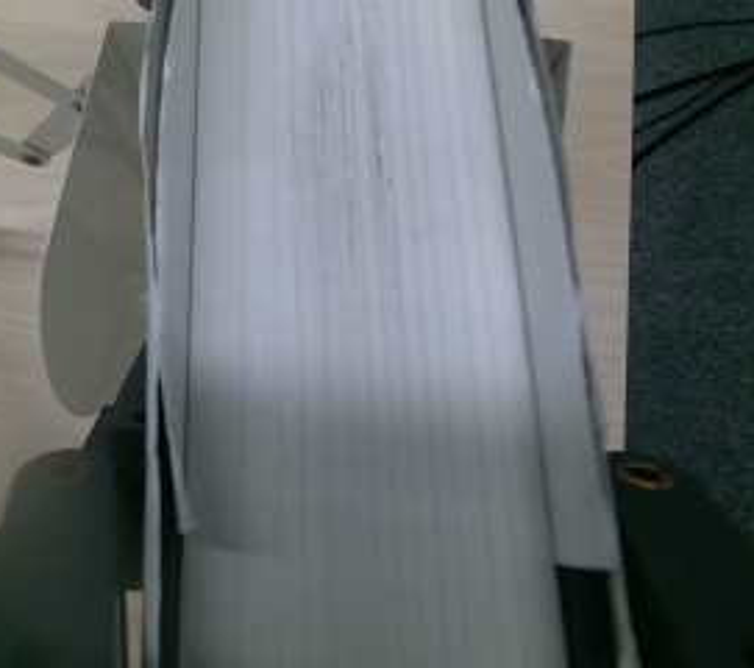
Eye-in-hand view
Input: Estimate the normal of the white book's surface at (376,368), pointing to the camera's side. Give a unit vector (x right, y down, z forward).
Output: x=0.14, y=-0.24, z=-0.96
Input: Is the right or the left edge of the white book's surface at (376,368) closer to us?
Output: Left.
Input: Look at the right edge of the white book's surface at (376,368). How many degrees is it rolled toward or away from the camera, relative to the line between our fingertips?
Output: Toward by 3°.
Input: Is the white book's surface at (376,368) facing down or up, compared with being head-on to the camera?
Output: Up.
